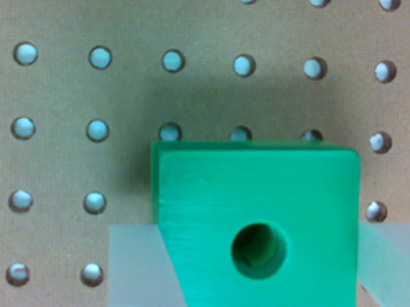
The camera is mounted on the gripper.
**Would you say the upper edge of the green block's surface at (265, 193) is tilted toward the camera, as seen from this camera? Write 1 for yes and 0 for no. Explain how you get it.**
Normal (right, down, forward): (0.13, 0.15, -0.98)
Result: 1

